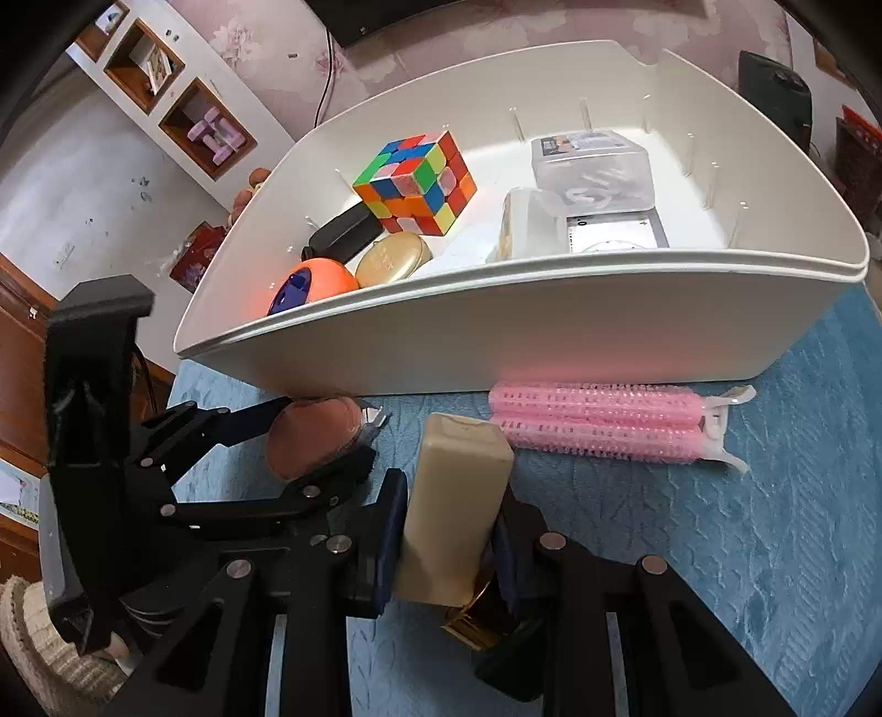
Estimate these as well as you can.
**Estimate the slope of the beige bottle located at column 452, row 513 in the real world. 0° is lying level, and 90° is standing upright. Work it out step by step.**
Ends: lower column 432, row 607; upper column 471, row 417
Axis, upper to lower (right, down, forward): x=-0.17, y=0.99, z=0.01
Up: x=-0.40, y=-0.45, z=-0.80
Result: 22 deg

